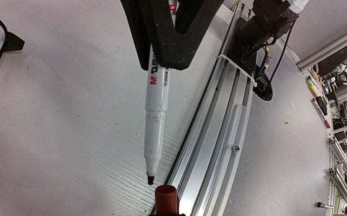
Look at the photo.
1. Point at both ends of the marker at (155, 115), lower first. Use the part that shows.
(151, 184) and (161, 46)
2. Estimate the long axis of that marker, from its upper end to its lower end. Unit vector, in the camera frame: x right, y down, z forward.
(-0.08, 1.00, 0.01)
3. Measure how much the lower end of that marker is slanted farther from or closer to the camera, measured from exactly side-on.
Farther by 4 degrees
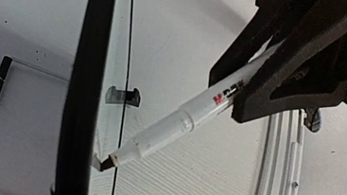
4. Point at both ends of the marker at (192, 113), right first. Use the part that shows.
(279, 47) and (101, 172)
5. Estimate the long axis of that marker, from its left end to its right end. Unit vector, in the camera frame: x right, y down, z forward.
(0.79, -0.51, 0.34)
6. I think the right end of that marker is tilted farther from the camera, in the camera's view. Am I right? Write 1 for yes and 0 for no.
1
